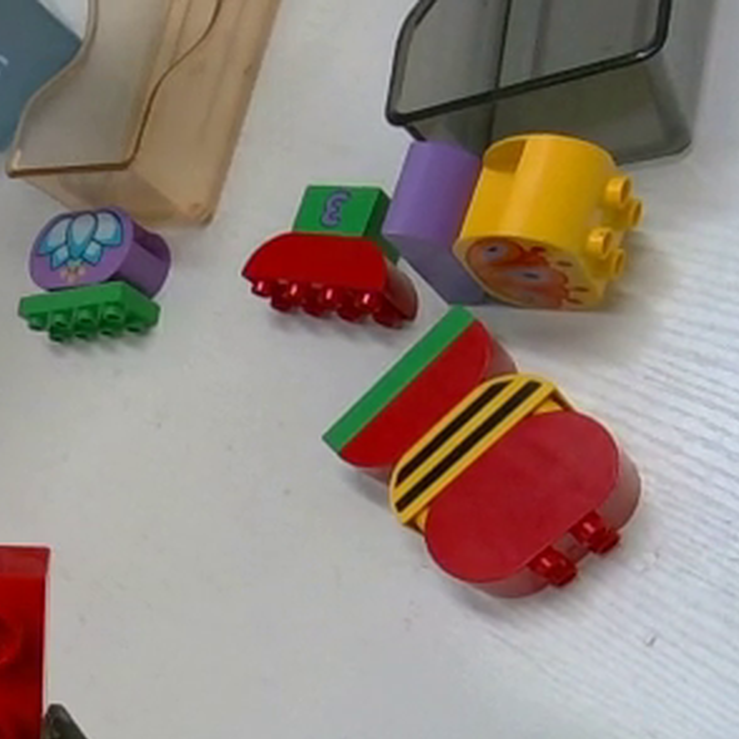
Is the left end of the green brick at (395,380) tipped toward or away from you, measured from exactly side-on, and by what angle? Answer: away from me by 2°
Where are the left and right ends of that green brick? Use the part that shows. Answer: (328,446) and (468,310)
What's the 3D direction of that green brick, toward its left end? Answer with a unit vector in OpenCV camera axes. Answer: [-0.70, 0.71, 0.05]
